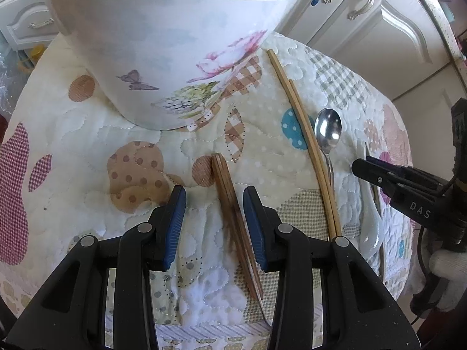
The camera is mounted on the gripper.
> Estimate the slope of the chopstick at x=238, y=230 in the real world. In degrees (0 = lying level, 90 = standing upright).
2 deg
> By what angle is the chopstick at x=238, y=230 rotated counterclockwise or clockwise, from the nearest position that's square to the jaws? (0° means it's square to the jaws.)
CCW by 19 deg
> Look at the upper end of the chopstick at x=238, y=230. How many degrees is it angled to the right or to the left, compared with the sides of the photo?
left by 17 deg
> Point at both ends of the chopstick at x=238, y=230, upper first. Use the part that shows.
x=214, y=153 and x=260, y=305
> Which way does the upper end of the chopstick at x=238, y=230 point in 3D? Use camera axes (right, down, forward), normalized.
[-0.30, -0.96, 0.02]
